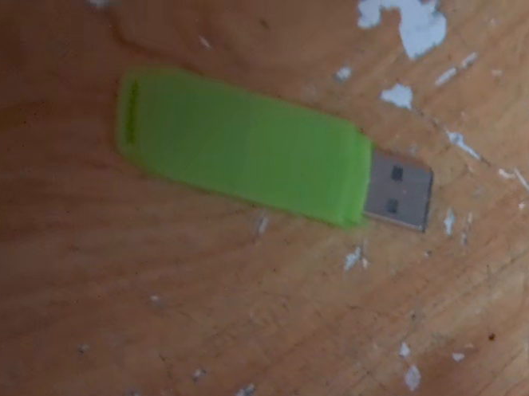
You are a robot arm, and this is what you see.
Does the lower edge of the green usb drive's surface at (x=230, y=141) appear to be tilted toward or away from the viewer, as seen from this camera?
Toward the viewer
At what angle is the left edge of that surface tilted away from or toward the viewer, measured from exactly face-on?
26° away from the viewer
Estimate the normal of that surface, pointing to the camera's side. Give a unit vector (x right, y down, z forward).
x=-0.40, y=-0.21, z=-0.89
